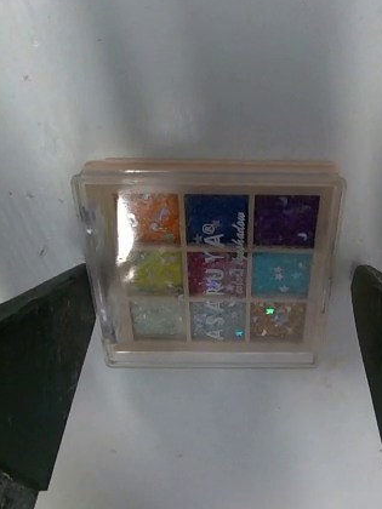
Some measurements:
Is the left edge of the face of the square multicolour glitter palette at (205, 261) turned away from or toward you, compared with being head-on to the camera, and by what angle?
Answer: away from me by 2°
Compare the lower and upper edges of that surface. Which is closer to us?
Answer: the upper edge
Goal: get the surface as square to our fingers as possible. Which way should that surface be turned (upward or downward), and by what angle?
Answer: turn it downward by 18°
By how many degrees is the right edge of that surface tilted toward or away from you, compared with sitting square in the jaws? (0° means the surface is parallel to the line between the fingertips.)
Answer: away from me by 3°
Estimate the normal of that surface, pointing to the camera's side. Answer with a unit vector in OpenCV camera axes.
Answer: [-0.05, 0.60, -0.80]
